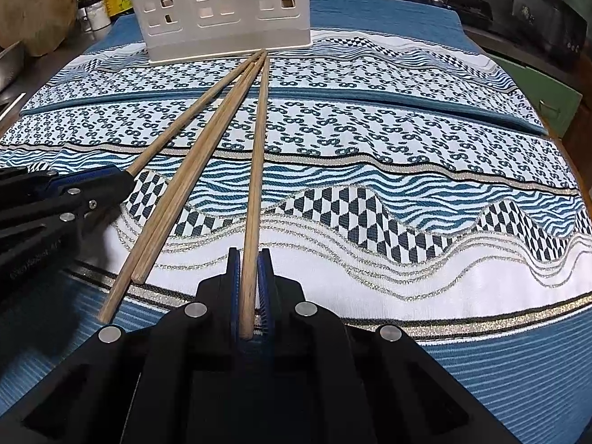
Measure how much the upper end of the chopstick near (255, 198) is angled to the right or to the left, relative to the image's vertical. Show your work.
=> Ends: upper (265, 56); lower (243, 339)
Result: To the right by 4°
